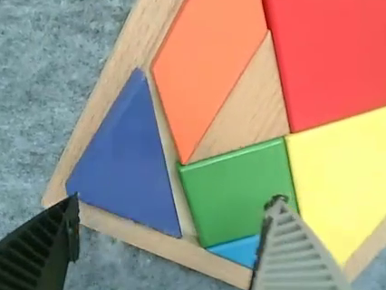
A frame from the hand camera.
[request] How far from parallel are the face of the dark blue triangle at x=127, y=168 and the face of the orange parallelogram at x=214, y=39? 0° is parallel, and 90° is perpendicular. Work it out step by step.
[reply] Normal (right, down, forward): x=0.21, y=0.38, z=-0.90
Other normal: x=0.13, y=0.36, z=-0.92
Result: 5 degrees
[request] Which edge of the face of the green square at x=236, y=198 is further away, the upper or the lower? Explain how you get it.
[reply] Normal (right, down, forward): x=0.17, y=0.41, z=-0.90
Result: Lower
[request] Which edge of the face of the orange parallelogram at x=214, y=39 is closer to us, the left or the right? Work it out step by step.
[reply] Normal (right, down, forward): x=0.13, y=0.36, z=-0.92
Result: Left
